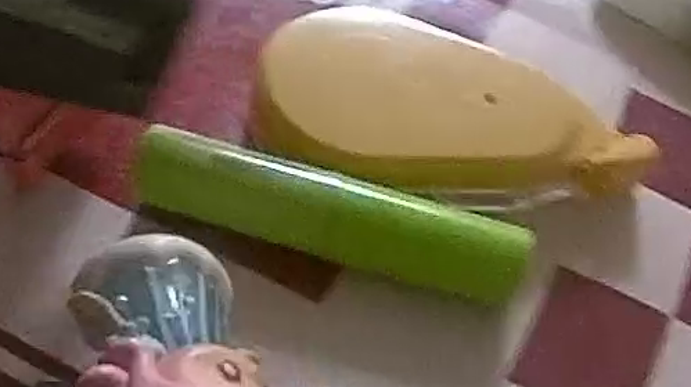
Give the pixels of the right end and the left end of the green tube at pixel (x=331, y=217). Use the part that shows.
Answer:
(x=525, y=277) and (x=136, y=156)
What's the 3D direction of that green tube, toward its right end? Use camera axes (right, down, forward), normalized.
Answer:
x=0.95, y=0.30, z=-0.05
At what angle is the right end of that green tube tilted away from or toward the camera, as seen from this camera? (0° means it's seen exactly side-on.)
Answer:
Toward the camera by 3°
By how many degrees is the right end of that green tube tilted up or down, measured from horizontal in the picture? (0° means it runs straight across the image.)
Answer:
Down by 17°
